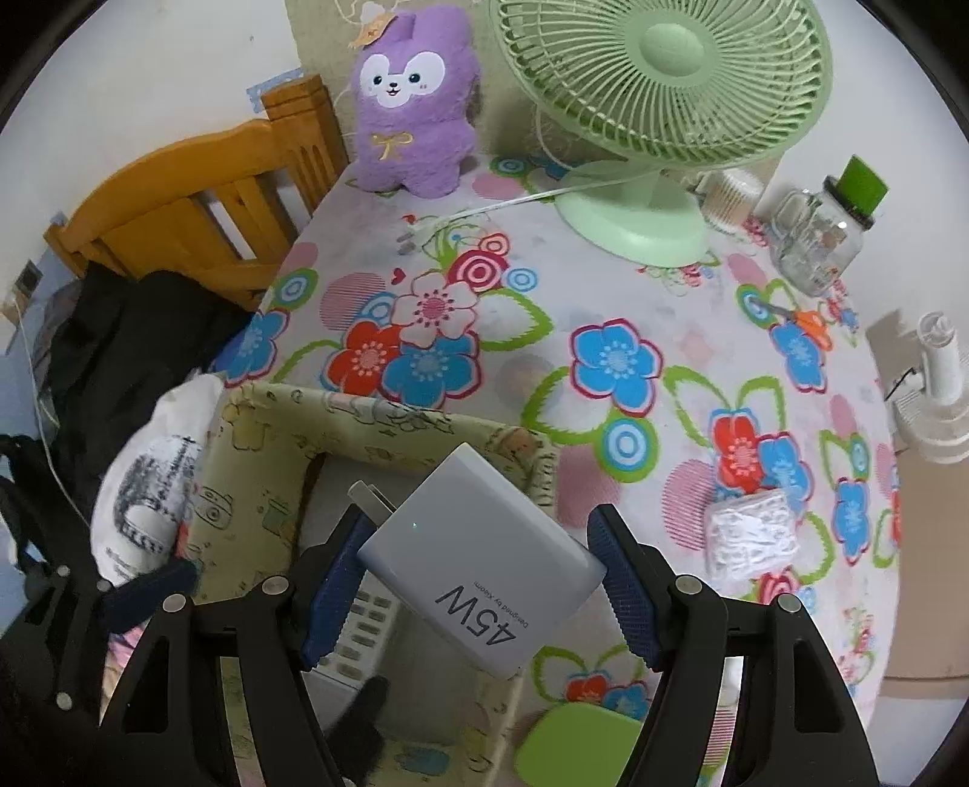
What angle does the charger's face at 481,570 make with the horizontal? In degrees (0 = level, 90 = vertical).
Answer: 4 degrees
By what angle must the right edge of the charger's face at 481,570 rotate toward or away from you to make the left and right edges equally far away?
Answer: 0 degrees
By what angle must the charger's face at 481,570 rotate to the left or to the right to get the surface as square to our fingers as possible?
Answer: 0 degrees
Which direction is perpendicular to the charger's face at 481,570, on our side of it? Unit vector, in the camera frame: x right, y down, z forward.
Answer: [0.01, -0.36, -0.93]
